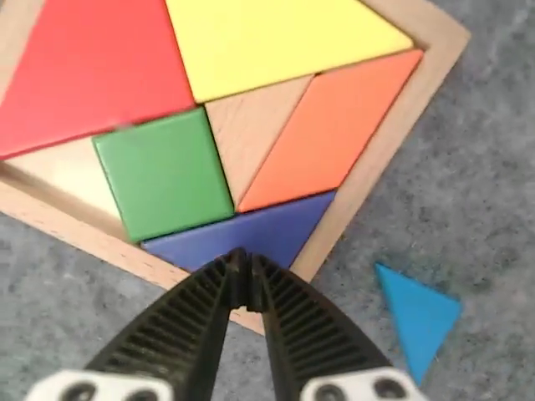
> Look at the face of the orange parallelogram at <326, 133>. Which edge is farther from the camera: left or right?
right
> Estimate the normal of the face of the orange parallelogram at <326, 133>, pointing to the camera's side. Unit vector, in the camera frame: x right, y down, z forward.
[0.07, 0.23, -0.97]
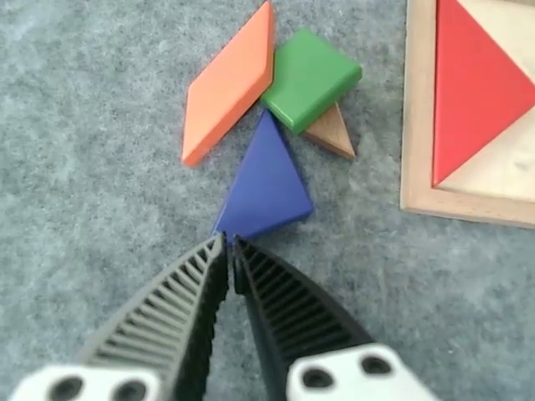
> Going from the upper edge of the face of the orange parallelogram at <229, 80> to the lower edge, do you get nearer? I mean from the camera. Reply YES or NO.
YES
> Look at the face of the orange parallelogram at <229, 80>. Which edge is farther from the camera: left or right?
left
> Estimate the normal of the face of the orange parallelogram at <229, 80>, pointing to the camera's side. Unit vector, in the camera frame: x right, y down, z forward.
[-0.38, -0.30, -0.88]
